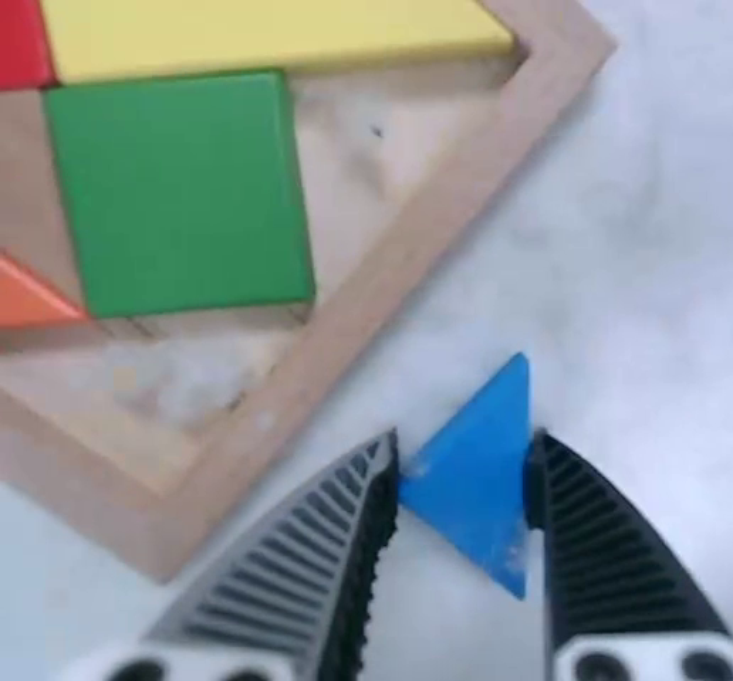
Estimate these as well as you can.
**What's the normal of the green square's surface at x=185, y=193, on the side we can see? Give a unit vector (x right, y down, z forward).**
x=-0.11, y=0.24, z=-0.96

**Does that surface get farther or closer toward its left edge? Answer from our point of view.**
farther

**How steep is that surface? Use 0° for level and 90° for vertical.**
0 degrees

